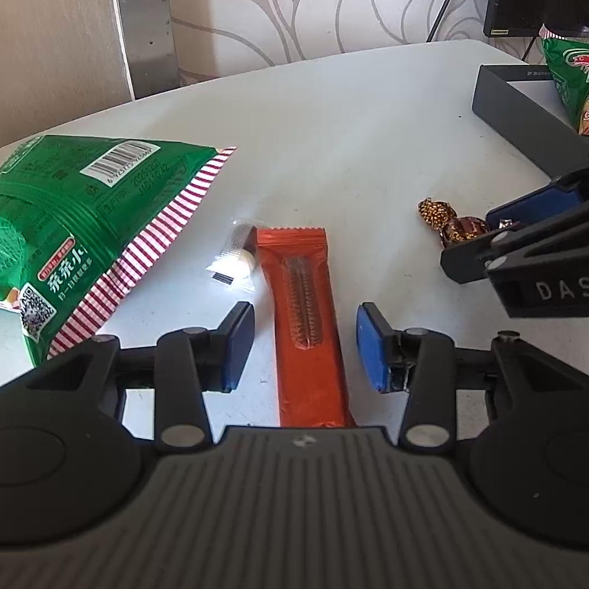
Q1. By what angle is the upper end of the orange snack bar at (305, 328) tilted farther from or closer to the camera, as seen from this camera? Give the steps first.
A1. Ends: upper (292, 224); lower (318, 430)
Axis, lower to upper (right, down, forward): (-0.09, -0.80, 0.60)
Result: 34° farther from the camera

